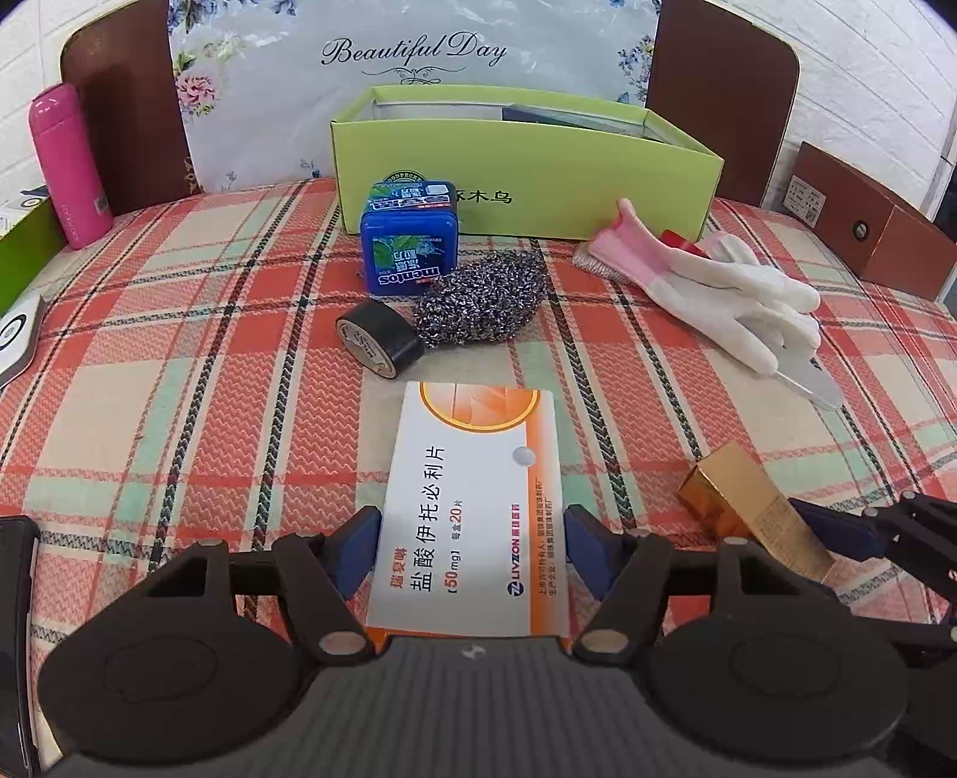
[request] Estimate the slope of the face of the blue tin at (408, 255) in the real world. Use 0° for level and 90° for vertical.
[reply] 89 degrees
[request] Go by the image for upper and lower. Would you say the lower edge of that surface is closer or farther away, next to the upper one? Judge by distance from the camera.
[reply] farther away
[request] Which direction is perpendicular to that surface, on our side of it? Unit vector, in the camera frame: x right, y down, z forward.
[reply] (0.05, 0.77, -0.63)
